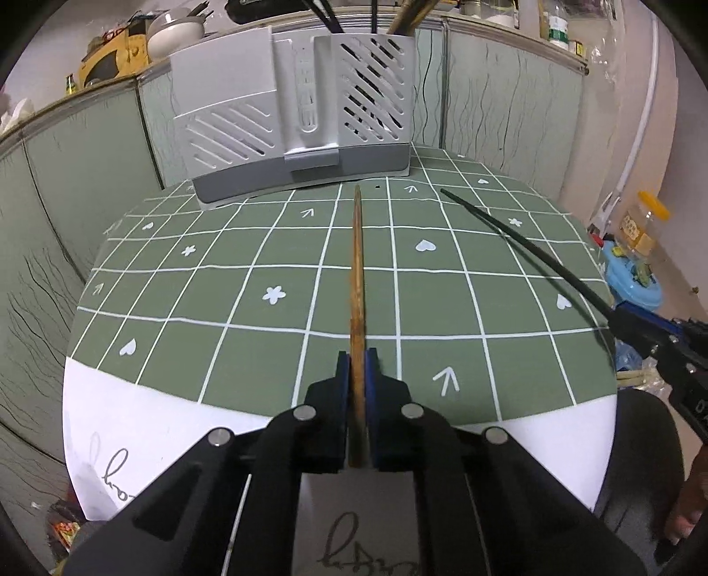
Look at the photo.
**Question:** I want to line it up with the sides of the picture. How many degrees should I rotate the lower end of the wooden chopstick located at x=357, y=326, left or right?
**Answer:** 0°

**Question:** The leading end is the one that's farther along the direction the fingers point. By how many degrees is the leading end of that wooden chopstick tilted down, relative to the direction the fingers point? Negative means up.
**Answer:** -30

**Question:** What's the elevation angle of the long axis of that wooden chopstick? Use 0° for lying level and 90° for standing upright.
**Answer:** 1°

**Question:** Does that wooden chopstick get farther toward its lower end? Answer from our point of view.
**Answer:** no

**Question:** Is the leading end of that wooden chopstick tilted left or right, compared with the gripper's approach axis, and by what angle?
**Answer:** 1° right

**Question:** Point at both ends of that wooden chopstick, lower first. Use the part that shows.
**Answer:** x=357, y=467 and x=357, y=184

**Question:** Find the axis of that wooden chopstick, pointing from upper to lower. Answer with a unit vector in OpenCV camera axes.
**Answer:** x=-0.01, y=0.70, z=-0.72

